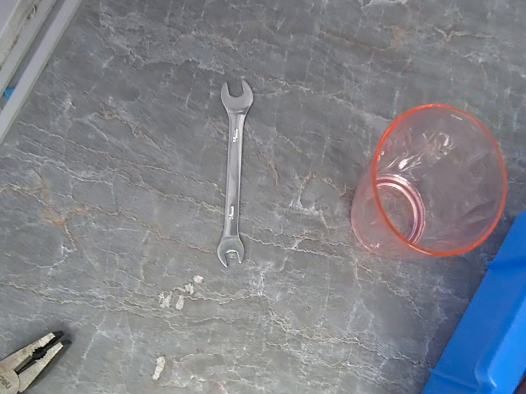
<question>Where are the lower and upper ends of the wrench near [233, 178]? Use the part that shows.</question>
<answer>[229, 267] and [238, 78]</answer>
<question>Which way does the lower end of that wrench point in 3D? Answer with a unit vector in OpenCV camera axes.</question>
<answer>(-0.06, 0.96, -0.27)</answer>
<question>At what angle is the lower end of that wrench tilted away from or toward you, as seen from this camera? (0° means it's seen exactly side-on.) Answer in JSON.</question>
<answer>{"direction": "toward", "degrees": 18}</answer>
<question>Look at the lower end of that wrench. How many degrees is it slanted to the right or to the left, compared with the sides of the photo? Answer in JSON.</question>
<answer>{"direction": "left", "degrees": 3}</answer>
